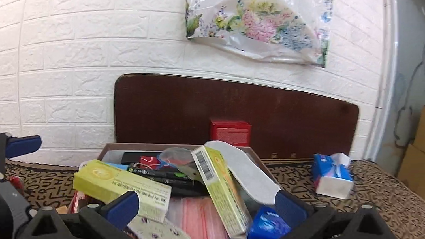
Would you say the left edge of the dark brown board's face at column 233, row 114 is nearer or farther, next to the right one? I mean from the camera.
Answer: nearer
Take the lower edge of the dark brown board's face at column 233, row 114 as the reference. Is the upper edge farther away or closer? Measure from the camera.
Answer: closer
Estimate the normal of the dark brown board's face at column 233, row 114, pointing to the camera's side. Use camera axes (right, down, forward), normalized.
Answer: (0.24, 0.26, -0.93)
